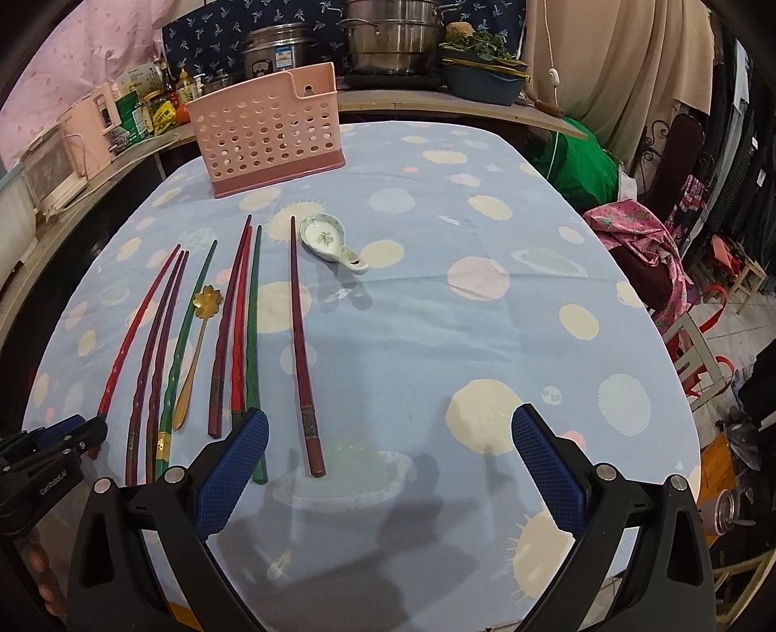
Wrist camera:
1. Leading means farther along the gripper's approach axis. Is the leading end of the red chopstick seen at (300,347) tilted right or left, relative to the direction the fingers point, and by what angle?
19° left
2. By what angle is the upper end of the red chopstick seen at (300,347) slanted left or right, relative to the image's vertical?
6° left
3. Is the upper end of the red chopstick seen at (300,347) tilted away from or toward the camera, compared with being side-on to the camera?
away
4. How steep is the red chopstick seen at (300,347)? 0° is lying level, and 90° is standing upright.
1°
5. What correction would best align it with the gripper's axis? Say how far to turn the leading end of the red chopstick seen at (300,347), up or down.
turn it 37° down
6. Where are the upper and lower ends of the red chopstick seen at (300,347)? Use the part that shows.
(292,216) and (319,477)
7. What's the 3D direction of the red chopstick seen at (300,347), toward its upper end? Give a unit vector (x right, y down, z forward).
(-0.25, -0.74, 0.63)
